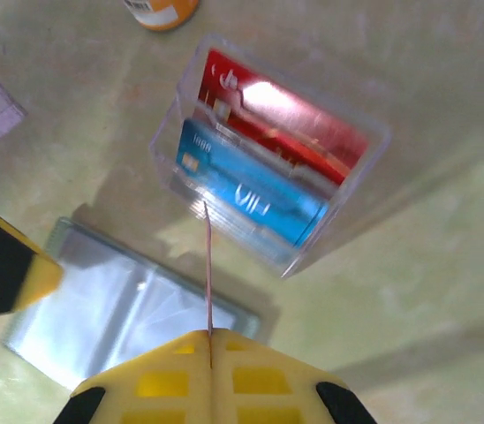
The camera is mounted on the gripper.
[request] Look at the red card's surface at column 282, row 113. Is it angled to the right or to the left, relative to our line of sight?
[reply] left
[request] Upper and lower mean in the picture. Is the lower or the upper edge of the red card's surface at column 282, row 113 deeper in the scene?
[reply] lower
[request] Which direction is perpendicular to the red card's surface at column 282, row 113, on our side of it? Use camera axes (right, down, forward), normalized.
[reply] [-0.48, 0.42, -0.77]
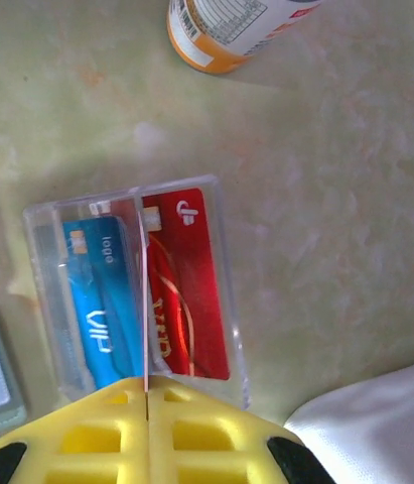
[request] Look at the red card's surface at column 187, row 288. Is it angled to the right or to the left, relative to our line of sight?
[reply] left
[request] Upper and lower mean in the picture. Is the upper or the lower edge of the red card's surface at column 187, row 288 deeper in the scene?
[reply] lower
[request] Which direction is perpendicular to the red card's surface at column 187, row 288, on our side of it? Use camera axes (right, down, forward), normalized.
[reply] [-0.38, 0.19, -0.90]
